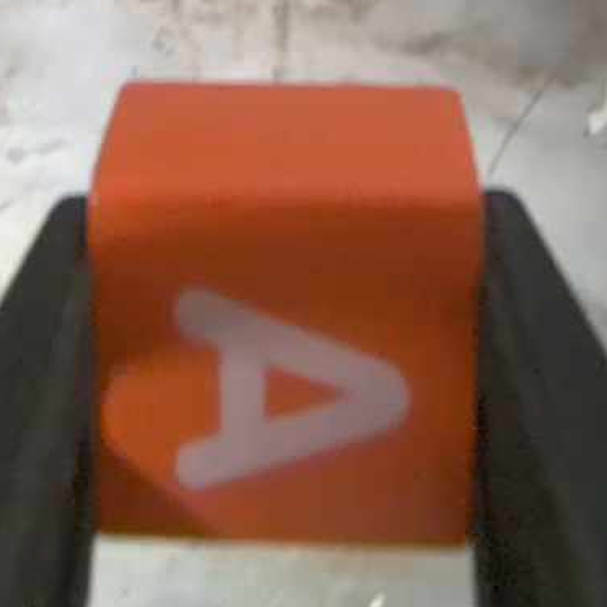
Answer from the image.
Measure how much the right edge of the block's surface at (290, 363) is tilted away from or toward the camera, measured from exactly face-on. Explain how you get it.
Normal (right, down, forward): [-0.01, 0.64, -0.77]
Result: toward the camera by 1°
